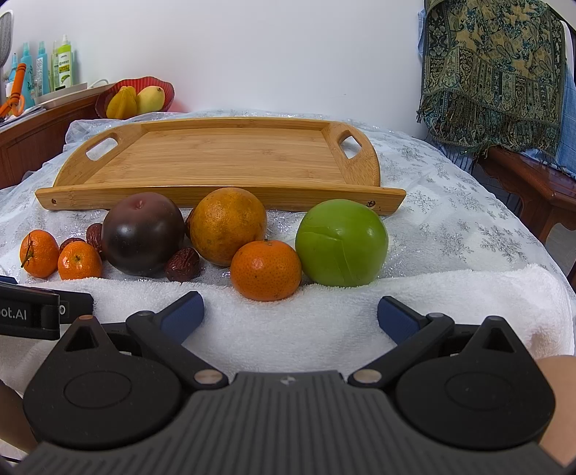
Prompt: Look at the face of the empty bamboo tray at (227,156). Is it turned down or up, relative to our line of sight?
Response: Up.

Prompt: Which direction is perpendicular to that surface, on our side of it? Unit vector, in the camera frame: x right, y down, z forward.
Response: [0.06, -0.79, -0.61]

